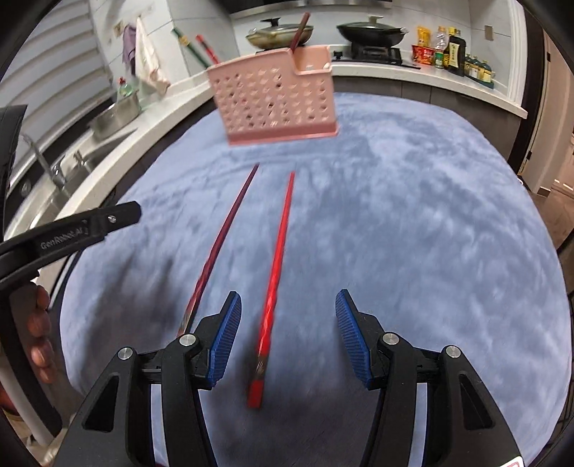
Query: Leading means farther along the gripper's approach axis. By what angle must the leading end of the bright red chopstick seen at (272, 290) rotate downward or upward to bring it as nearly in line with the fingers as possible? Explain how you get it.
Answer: Ends: upper (292, 171); lower (254, 408)
Axis, lower to upper (right, down, forward): (0.12, -0.78, 0.61)
Fingers: (0.00, -0.22, 0.98)
Result: Turn it down by 39 degrees
